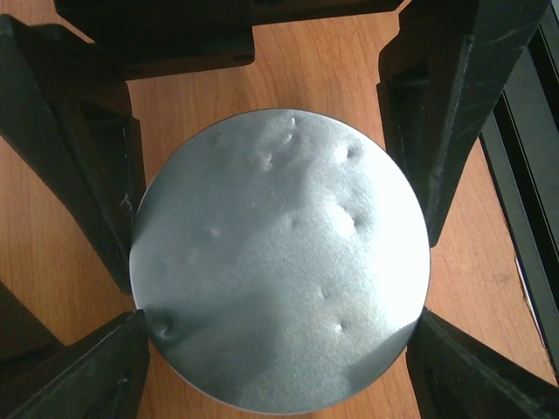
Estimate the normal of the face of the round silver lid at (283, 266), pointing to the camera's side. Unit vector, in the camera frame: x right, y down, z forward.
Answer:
[-0.07, -0.16, -0.98]
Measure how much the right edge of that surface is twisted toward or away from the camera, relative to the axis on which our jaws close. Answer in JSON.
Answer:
{"direction": "toward", "degrees": 4}
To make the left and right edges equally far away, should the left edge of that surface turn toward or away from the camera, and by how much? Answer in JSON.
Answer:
{"turn": "toward", "degrees": 3}
